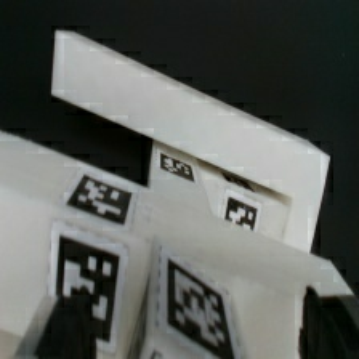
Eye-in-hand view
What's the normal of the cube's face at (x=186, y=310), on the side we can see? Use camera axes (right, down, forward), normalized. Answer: x=0.41, y=-0.87, z=-0.26
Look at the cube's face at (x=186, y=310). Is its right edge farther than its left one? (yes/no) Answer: yes
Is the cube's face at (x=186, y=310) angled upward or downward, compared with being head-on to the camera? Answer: up
